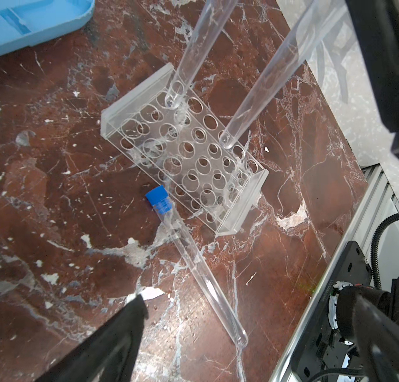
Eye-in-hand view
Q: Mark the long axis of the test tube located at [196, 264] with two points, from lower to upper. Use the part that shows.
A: [244, 347] and [154, 188]
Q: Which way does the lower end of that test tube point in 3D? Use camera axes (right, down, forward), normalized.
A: (0.49, 0.87, 0.04)
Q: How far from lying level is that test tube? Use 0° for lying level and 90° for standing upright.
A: 2°.
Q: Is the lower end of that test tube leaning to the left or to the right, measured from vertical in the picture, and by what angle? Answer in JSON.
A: {"direction": "right", "degrees": 30}
